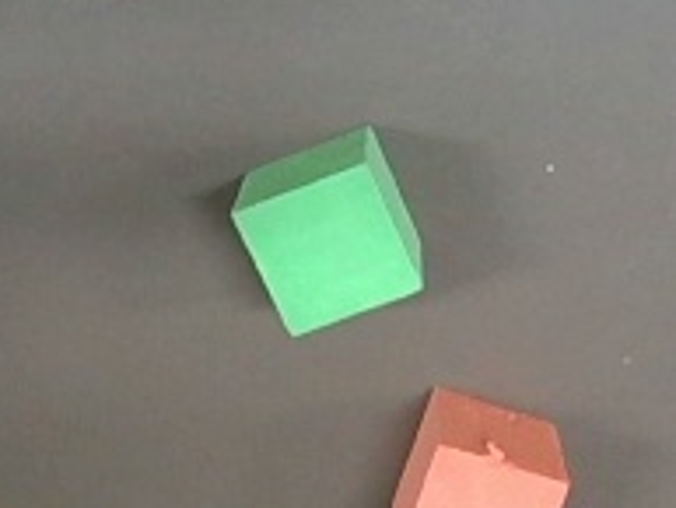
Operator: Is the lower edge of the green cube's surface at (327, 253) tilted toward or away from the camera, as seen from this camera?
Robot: away from the camera
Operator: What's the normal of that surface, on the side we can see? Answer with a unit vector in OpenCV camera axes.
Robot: x=-0.05, y=0.33, z=-0.94
